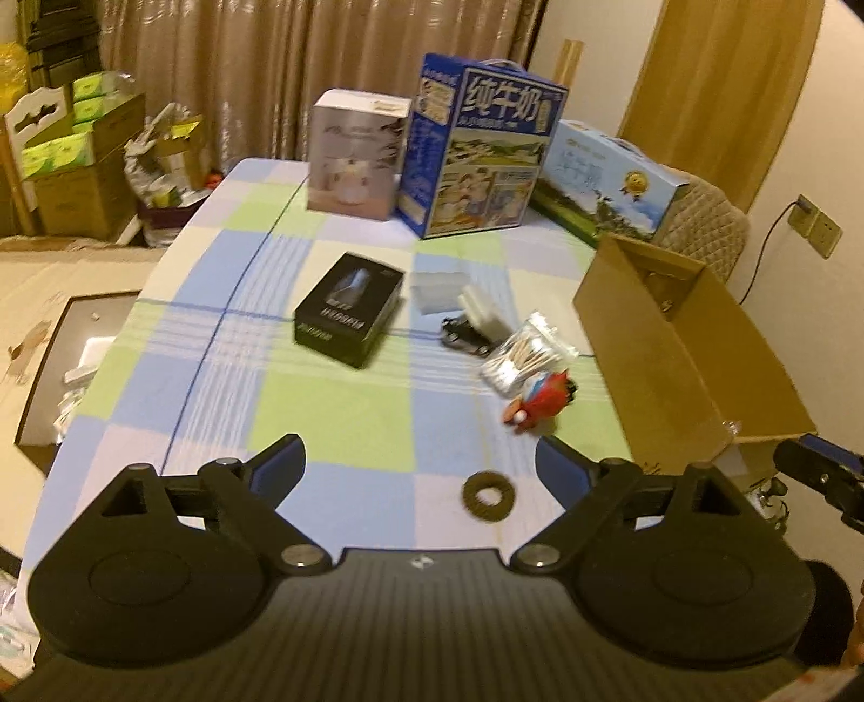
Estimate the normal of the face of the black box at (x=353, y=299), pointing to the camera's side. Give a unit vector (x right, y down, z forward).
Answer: [0.24, -0.65, -0.72]
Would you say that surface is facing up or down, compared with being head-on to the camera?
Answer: up
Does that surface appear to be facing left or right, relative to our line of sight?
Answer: right
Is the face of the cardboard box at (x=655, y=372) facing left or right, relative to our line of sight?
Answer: left
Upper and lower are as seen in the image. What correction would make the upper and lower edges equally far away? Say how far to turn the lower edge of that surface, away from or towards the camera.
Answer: turn it 5° away from the camera
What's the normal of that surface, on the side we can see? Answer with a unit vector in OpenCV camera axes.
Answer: [-0.98, -0.08, -0.15]
